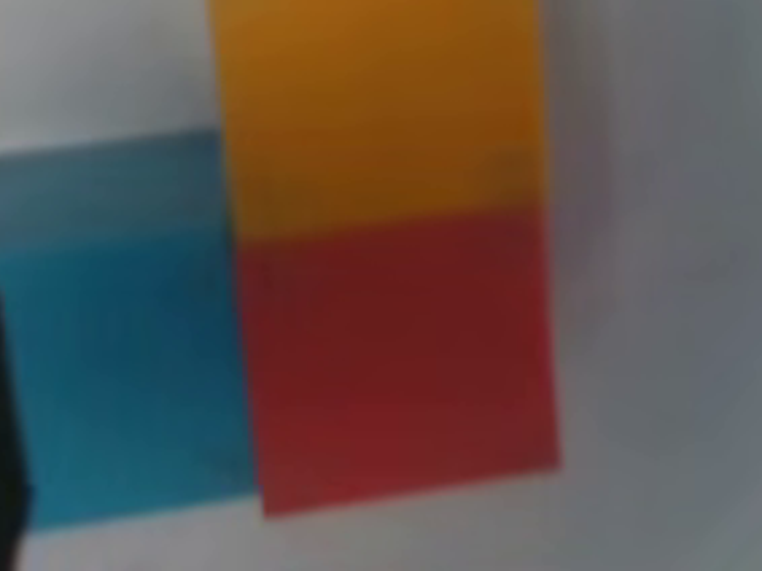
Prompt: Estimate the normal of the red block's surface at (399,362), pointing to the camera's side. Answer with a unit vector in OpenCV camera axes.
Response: [0.09, 0.39, -0.92]

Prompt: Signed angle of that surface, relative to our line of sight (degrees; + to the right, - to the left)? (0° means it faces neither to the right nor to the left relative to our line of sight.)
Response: 6

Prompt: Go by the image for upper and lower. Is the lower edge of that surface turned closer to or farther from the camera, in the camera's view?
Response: Farther.

